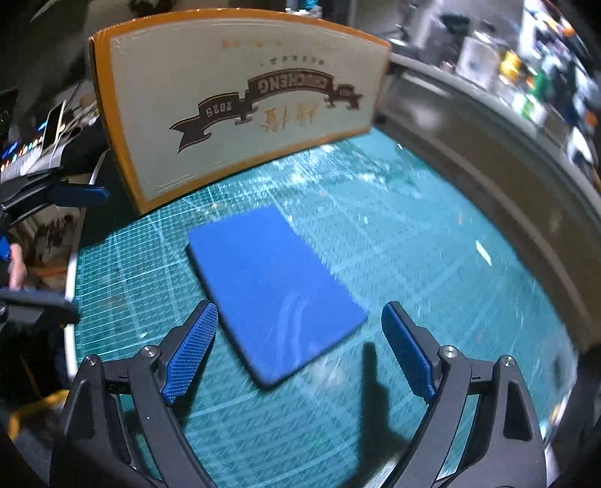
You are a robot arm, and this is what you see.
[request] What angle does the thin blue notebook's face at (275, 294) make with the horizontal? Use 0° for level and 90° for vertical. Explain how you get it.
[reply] Normal (right, down, forward): (0.16, -0.64, -0.75)
Up: (0.11, -0.64, -0.76)
Result: 3°
